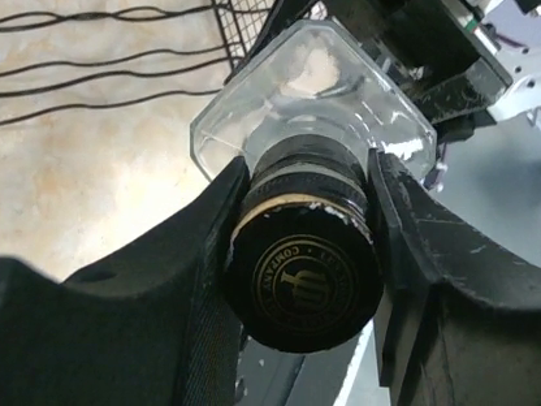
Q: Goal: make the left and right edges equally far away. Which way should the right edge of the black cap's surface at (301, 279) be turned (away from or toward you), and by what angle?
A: turn it away from me by 2 deg
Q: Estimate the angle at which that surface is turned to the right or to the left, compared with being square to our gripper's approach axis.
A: left by 1 deg
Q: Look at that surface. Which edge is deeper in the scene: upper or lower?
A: lower
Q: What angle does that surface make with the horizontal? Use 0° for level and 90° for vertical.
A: 49 deg
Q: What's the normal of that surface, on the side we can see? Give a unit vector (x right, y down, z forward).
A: x=-0.09, y=0.35, z=-0.93
